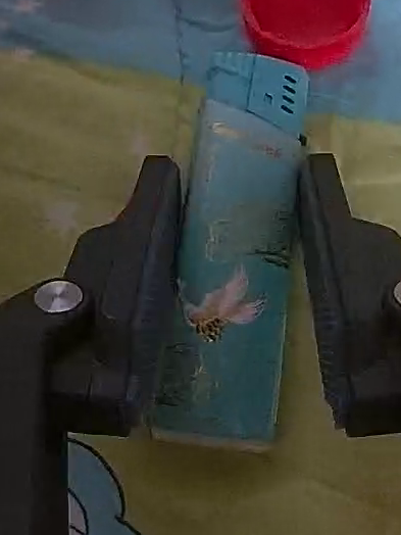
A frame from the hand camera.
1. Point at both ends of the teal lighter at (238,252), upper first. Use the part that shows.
(264,54) and (211,447)
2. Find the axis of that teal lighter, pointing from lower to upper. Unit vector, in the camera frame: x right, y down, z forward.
x=0.15, y=-0.97, z=0.20
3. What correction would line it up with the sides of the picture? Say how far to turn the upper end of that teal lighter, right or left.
Turn it 8° left
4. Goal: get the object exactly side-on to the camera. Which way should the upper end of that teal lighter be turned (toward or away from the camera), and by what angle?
Turn it 15° toward the camera
